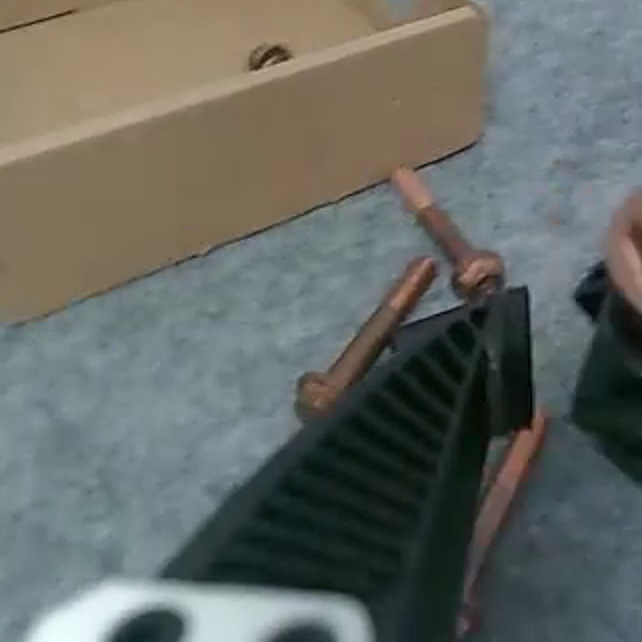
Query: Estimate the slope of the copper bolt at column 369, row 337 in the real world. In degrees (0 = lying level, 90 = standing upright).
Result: 3 deg
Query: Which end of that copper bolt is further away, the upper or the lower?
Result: the upper end
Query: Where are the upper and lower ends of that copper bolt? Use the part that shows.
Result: column 433, row 261 and column 300, row 418
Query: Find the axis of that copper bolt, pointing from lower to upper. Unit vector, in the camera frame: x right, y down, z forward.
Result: [0.59, -0.66, 0.46]
